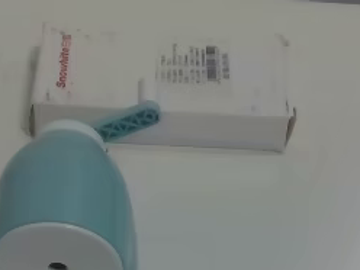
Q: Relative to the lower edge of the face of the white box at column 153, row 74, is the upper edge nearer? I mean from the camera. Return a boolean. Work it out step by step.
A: Normal (right, down, forward): [0.05, -0.72, -0.70]
Result: False
